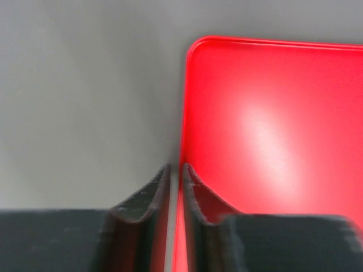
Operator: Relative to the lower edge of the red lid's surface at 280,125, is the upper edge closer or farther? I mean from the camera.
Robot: Closer
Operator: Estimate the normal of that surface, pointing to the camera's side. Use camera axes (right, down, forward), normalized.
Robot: (-0.04, 0.23, -0.97)
